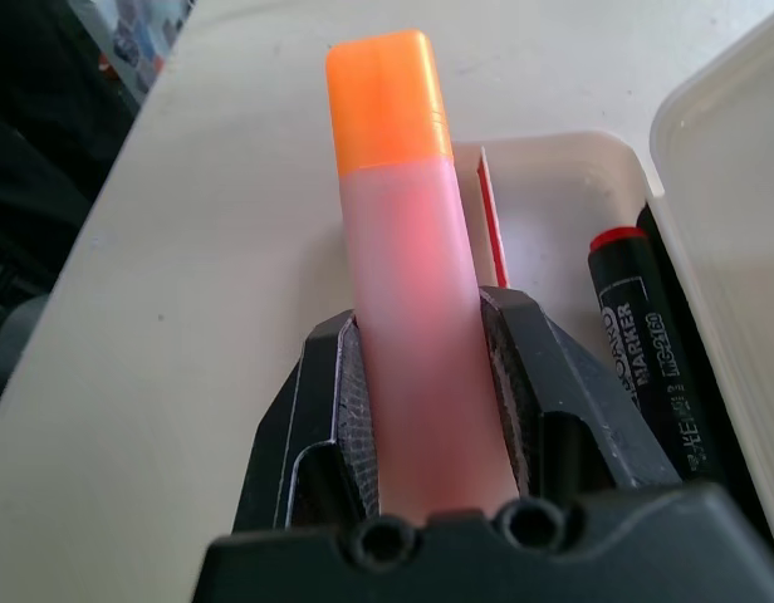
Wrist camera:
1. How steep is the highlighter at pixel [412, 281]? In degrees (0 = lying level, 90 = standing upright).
18 degrees
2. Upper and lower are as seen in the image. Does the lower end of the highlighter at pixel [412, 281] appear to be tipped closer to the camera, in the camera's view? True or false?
true
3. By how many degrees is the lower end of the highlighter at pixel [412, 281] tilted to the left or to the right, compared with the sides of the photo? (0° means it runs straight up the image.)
8 degrees right
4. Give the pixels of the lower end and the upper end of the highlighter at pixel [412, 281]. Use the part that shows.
[447, 520] and [376, 37]
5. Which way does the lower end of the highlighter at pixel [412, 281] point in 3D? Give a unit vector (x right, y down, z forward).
[0.13, 0.97, -0.20]
